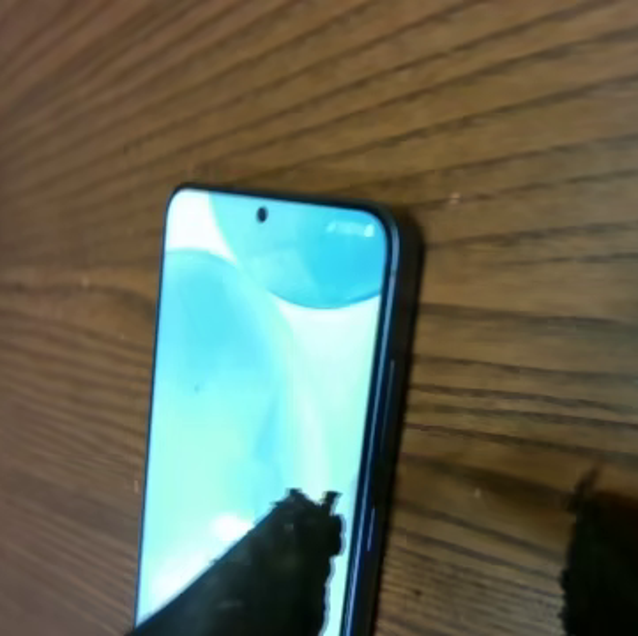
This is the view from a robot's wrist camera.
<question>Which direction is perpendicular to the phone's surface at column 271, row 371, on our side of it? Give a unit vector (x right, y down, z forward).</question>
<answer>(-0.70, 0.05, -0.71)</answer>
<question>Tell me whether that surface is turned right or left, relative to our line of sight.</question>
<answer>Left</answer>
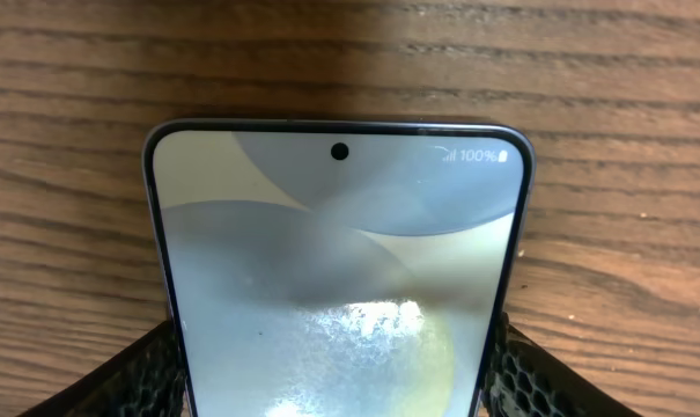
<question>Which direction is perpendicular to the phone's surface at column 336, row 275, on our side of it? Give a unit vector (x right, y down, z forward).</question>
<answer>(0.04, 0.38, -0.93)</answer>
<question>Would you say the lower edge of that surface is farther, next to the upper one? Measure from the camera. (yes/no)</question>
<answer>Yes</answer>
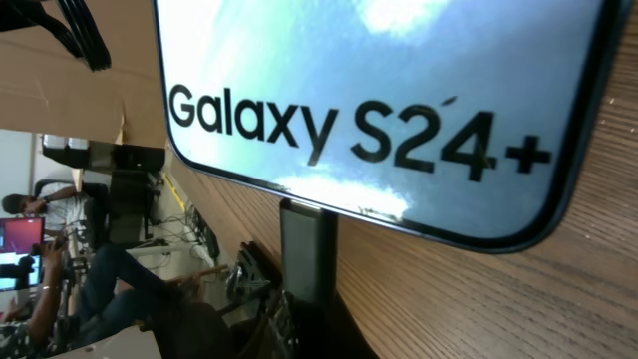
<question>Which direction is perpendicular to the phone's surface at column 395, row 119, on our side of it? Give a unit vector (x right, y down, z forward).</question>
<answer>(-0.53, 0.24, -0.81)</answer>
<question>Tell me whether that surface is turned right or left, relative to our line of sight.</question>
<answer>Left</answer>
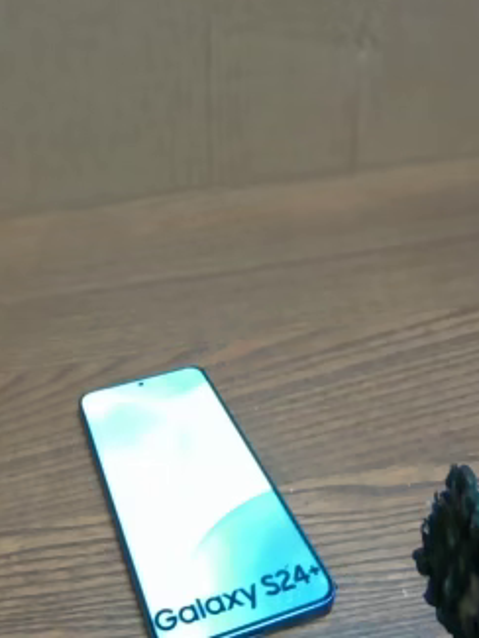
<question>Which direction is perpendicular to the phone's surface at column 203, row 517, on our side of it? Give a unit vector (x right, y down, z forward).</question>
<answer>(-0.02, -0.81, -0.58)</answer>
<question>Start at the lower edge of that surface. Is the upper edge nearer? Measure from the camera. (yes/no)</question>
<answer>No</answer>
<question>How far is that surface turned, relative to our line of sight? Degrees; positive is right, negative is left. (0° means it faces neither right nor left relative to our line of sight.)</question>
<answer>-3</answer>
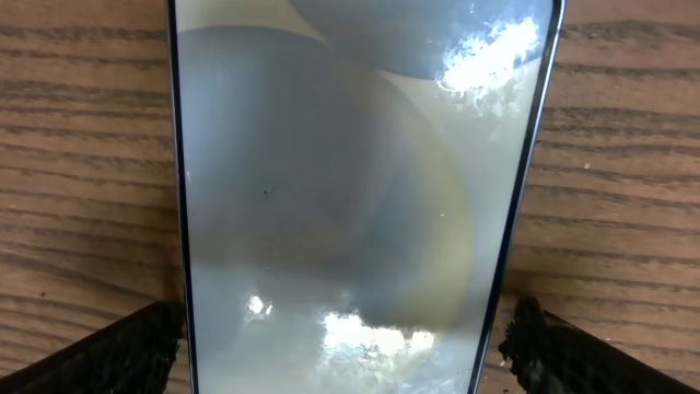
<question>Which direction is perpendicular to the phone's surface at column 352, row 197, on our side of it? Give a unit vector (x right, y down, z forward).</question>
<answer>(-0.01, 0.27, -0.96)</answer>
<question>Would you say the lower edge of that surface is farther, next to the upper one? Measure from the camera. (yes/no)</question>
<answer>Yes</answer>
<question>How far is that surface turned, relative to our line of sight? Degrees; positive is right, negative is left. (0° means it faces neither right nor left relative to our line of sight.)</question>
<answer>0</answer>
